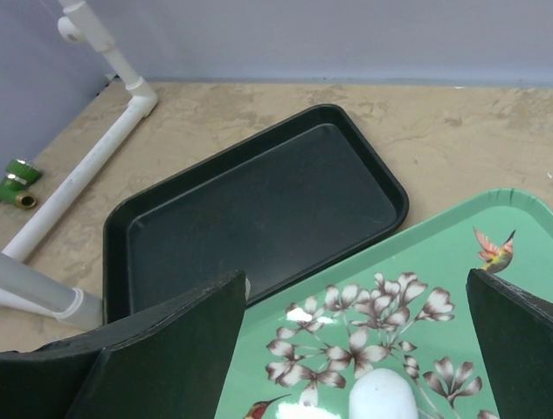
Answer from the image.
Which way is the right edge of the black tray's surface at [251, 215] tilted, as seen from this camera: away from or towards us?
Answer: Towards.
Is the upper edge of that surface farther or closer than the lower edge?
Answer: Farther.
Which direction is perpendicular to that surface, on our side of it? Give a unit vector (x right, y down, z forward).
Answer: [-0.39, -0.58, -0.71]
